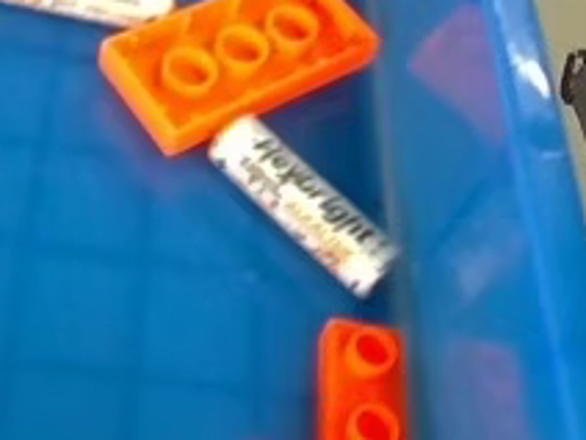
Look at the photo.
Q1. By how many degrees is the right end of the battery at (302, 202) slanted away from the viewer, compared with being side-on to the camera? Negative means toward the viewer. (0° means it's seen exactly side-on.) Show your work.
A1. Ends: right (381, 279); left (226, 127)
Axis, left to right (right, down, forward): (0.69, 0.68, -0.23)
Result: -13

